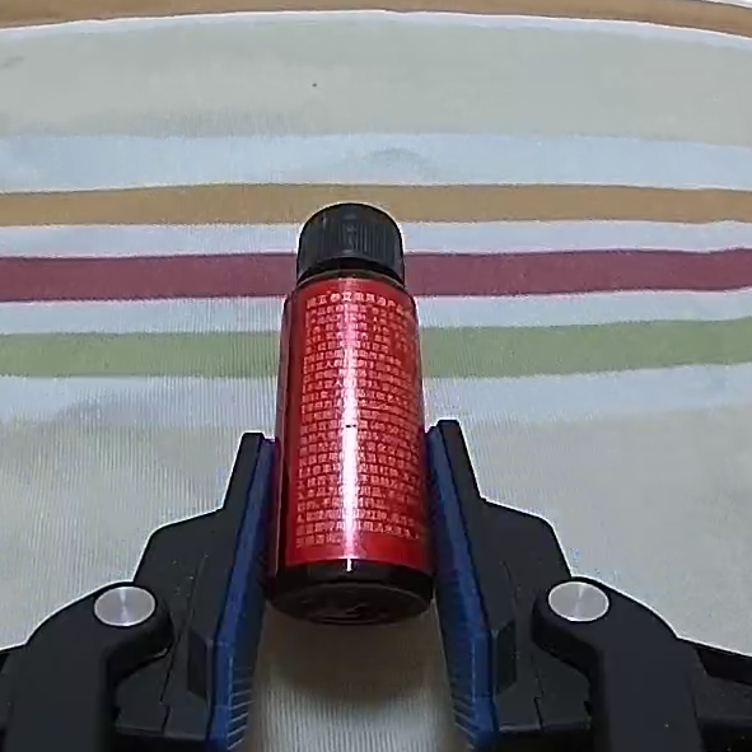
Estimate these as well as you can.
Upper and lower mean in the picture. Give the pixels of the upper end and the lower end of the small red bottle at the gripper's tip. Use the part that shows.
x=345, y=204 and x=356, y=623
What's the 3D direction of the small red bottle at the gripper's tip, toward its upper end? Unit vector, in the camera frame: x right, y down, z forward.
x=-0.04, y=-0.82, z=0.57
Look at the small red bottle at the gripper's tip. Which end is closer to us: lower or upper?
the lower end
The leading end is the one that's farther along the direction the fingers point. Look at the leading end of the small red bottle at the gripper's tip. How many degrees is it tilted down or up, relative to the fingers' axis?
up by 32°
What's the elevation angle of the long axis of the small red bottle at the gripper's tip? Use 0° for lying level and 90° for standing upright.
3°
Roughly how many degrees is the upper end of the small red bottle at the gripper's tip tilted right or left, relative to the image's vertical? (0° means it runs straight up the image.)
left by 2°
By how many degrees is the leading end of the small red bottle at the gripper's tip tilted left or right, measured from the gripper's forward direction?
left by 1°
